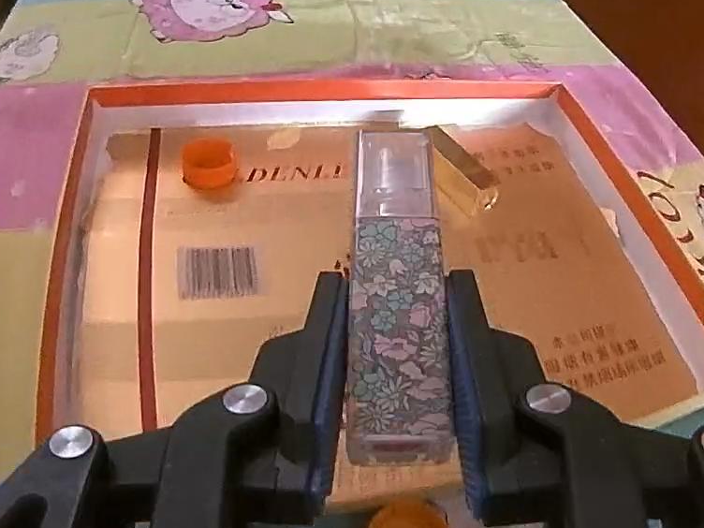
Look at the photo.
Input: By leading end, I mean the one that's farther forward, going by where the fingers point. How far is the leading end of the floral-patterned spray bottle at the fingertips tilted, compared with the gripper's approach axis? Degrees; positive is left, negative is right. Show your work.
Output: Ends: upper 389,130; lower 404,466
Axis, lower to upper (right, down, forward): (0.01, -0.82, 0.57)
Fingers: (0.07, -0.46, 0.88)
Result: 2
